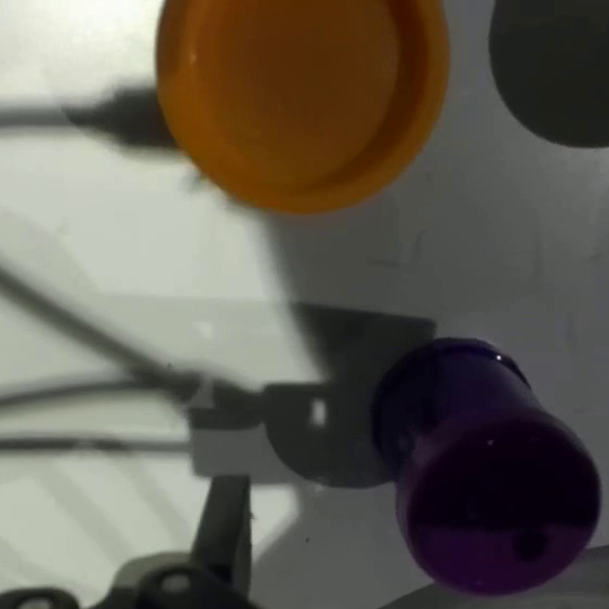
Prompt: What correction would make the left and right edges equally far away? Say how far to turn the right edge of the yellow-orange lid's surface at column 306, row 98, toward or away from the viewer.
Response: turn it toward the viewer by 3 degrees

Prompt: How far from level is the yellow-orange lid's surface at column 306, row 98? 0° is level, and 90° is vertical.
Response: 1 degree

